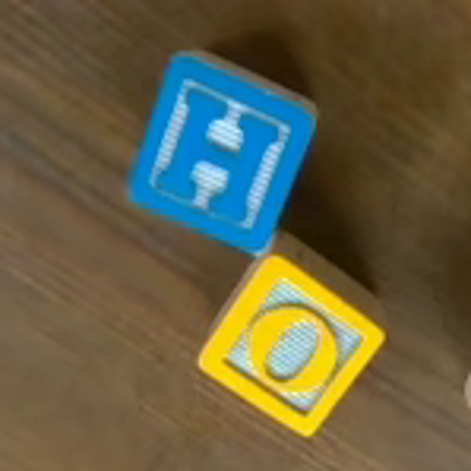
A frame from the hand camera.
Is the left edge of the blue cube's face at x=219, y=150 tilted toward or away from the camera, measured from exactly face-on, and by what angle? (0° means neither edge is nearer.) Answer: 3° away.
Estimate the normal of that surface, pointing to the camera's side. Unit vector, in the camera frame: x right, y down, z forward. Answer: (-0.04, 0.14, -0.99)
